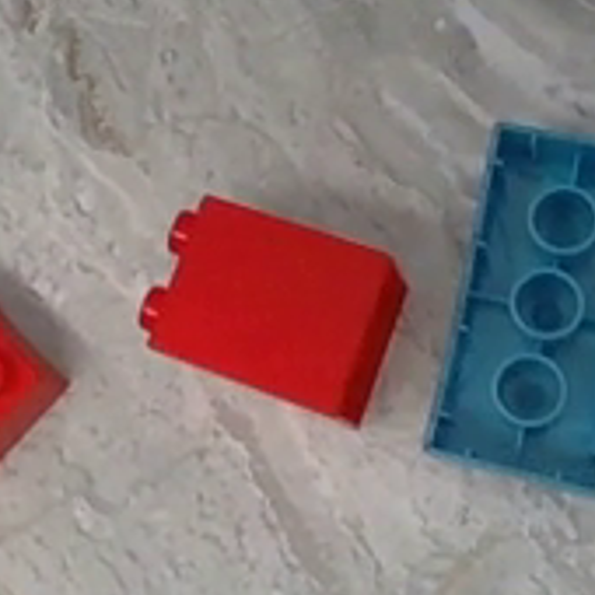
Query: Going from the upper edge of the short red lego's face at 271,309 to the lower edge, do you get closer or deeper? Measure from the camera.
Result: closer
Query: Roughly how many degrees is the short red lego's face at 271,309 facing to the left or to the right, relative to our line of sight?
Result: 11° left
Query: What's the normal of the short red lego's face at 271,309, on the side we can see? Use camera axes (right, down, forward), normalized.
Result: x=-0.17, y=-0.16, z=-0.97
